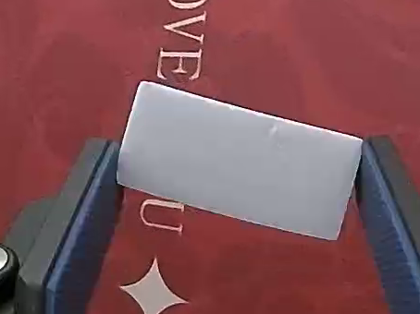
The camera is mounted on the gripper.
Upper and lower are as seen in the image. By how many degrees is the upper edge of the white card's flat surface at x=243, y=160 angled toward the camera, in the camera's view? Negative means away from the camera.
6
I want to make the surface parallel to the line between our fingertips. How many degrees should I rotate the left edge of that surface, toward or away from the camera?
Turn it toward the camera by 1°
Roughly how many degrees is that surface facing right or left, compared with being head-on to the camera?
0°
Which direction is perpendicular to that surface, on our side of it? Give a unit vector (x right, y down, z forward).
x=-0.06, y=0.09, z=-0.99
